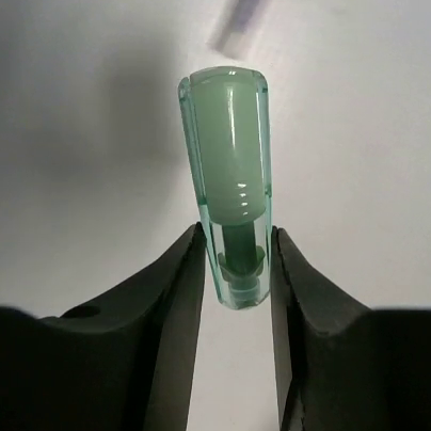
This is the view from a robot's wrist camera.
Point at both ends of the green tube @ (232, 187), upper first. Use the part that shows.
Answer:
(216, 67) and (249, 307)
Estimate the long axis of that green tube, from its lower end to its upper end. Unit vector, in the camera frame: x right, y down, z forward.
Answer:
[-0.14, -0.87, -0.48]
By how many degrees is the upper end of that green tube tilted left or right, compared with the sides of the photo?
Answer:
Left by 8°
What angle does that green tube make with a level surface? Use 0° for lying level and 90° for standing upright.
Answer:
3°
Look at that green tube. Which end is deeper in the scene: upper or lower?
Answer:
The lower end
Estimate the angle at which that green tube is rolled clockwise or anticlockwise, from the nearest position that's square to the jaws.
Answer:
Anticlockwise by 7°
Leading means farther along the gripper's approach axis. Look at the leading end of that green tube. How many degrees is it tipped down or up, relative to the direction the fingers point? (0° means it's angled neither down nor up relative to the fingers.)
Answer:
Up by 65°
